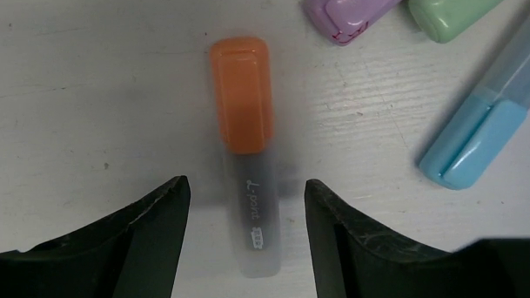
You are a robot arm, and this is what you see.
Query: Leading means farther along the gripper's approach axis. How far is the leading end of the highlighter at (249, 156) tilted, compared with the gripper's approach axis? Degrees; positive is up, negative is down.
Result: 70
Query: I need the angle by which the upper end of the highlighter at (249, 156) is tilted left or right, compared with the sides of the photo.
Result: left by 5°
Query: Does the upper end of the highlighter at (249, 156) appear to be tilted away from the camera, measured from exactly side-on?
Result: no
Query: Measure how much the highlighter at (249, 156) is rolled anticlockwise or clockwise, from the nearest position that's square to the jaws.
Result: anticlockwise by 3°
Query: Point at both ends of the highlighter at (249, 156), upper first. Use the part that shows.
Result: (239, 37) and (259, 277)
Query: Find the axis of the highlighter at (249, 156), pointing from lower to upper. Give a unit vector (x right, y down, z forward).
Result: [-0.05, -0.86, -0.51]
